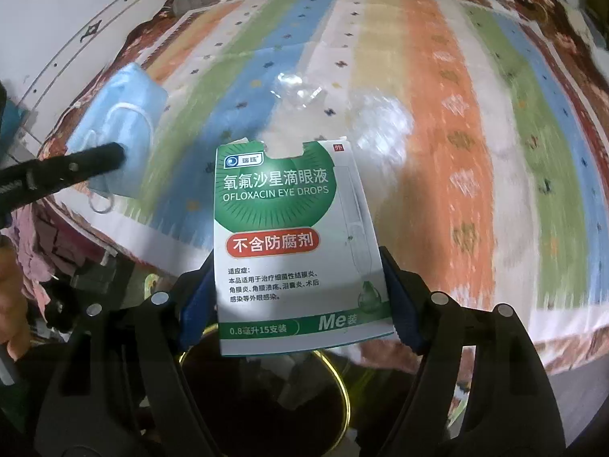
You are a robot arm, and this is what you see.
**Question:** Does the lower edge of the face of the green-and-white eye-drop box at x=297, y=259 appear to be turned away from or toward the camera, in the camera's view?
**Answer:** Toward.

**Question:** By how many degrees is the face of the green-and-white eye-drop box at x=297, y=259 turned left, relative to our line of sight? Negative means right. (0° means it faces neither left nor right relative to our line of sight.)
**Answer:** -2

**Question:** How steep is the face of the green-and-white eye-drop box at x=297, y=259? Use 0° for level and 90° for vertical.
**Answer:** 14 degrees.

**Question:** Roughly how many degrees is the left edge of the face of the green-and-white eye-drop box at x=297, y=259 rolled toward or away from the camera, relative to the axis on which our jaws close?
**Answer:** Toward by 2 degrees.

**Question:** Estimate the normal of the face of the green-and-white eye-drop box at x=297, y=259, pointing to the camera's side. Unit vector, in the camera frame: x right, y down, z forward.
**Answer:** [0.05, -0.32, -0.95]

